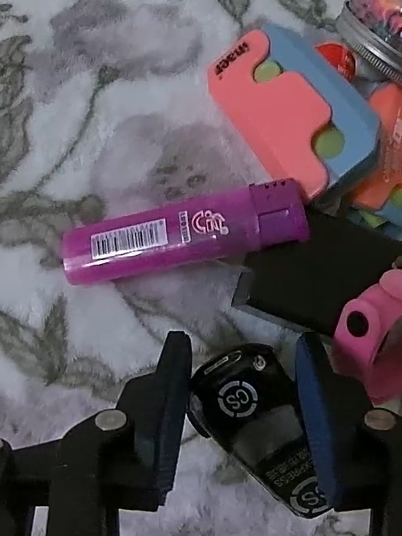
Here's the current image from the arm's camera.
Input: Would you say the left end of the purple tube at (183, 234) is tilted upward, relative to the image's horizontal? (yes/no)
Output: No.
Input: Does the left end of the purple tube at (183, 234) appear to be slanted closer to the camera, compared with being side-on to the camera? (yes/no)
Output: No.
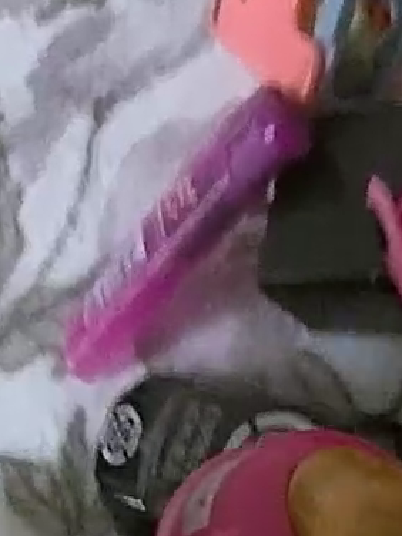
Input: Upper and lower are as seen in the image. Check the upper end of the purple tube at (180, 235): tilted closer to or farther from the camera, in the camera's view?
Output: Closer.
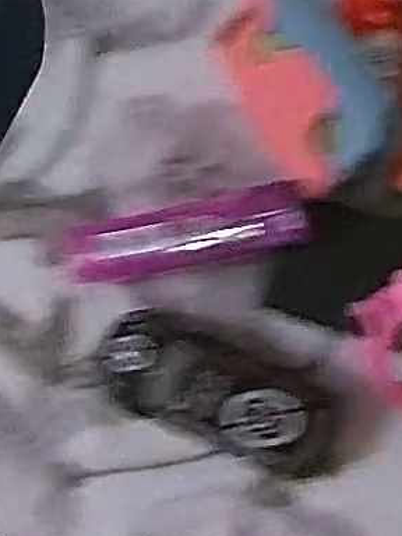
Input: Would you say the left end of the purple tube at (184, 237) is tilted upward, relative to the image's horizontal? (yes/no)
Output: No.
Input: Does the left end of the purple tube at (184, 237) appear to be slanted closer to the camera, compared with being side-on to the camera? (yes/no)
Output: No.
